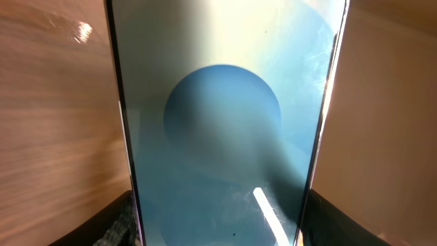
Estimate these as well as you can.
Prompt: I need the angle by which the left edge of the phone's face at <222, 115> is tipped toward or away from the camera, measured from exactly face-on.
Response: Toward the camera by 1°.

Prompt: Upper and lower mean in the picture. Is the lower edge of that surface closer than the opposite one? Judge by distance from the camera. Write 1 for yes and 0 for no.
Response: 0

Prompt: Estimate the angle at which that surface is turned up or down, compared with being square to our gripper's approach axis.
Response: Up by 7°.

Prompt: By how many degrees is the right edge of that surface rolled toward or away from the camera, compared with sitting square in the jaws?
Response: Away from the camera by 1°.

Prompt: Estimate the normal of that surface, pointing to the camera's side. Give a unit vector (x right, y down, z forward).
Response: (0.01, 0.33, -0.94)

